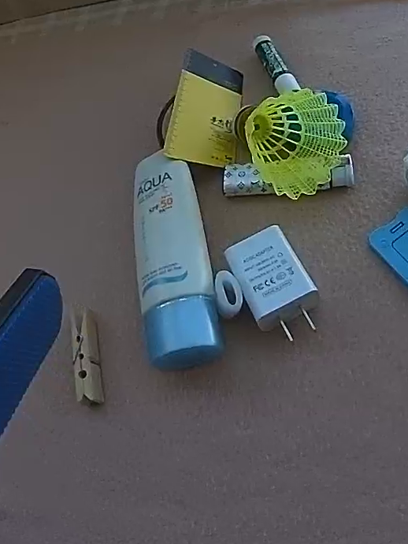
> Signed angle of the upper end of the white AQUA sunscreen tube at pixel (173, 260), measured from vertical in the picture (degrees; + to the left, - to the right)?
8
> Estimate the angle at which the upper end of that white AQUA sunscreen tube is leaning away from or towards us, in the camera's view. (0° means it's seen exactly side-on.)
Away from us by 32 degrees
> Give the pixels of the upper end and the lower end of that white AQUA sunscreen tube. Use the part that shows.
(160, 152) and (190, 367)
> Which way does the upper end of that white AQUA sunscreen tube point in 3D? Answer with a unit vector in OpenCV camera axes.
x=-0.15, y=-0.87, z=0.47
